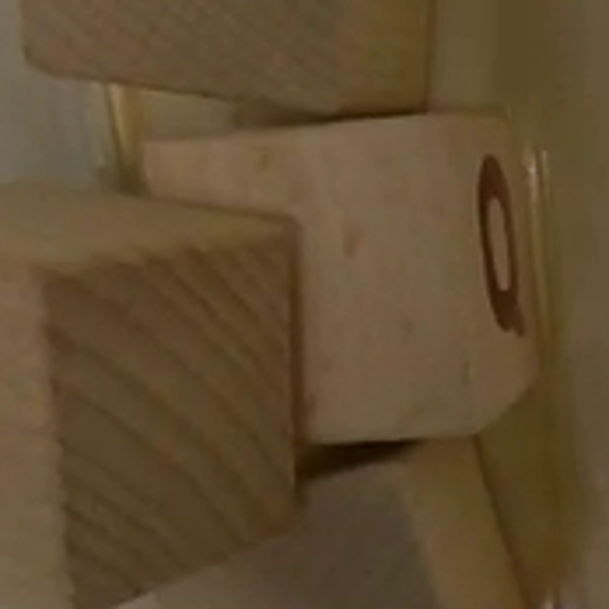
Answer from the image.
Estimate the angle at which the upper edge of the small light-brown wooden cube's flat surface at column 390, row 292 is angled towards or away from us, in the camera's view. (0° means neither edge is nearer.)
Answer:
Towards by 3°.
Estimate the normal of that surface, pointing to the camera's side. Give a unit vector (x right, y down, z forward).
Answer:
x=-0.03, y=0.07, z=-1.00
